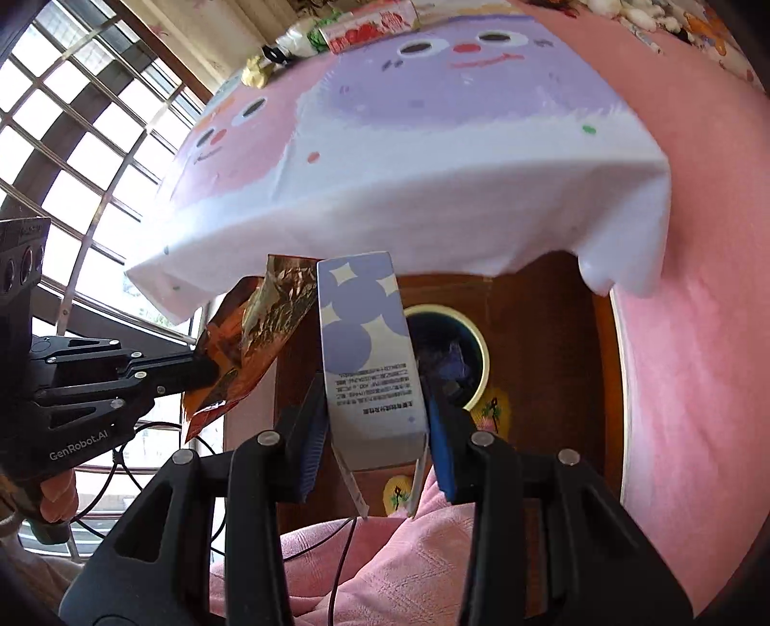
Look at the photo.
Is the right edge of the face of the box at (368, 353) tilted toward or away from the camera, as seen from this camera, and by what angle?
toward the camera by 7°
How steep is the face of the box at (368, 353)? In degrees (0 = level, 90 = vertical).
18°
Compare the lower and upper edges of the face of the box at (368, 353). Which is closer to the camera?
the lower edge
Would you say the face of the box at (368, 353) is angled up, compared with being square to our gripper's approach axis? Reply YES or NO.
YES
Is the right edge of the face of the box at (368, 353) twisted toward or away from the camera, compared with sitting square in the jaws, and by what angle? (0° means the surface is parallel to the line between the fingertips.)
toward the camera by 4°
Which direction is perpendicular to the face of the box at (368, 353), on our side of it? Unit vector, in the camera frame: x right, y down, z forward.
[-0.06, -0.48, -0.88]
